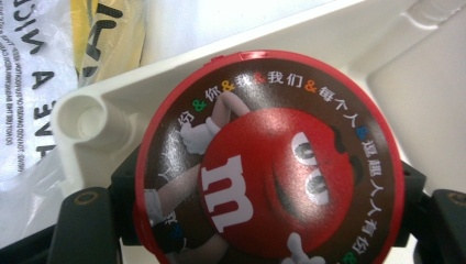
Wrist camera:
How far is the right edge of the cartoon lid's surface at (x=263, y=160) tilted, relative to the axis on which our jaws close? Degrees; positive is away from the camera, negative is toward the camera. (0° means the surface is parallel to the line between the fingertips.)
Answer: 0
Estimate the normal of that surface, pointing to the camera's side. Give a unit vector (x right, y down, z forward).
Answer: (0.00, -0.09, -1.00)
